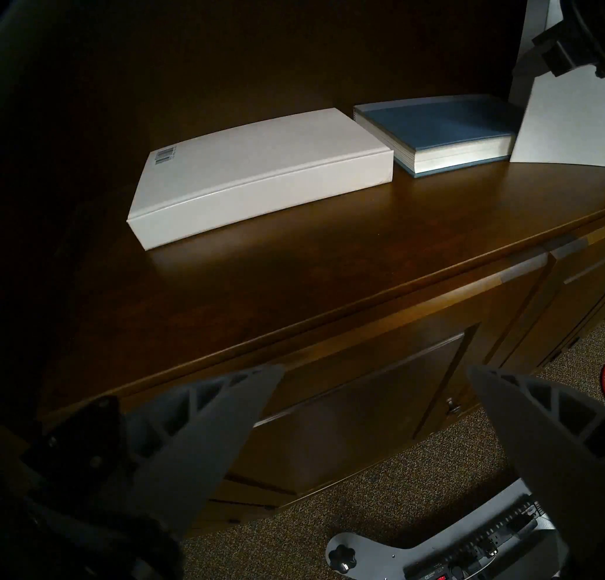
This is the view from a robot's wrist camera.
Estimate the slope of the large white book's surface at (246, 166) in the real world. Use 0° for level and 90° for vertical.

1 degree

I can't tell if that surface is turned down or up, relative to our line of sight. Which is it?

up

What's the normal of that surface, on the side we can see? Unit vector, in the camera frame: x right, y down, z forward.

x=-0.18, y=-0.64, z=-0.74

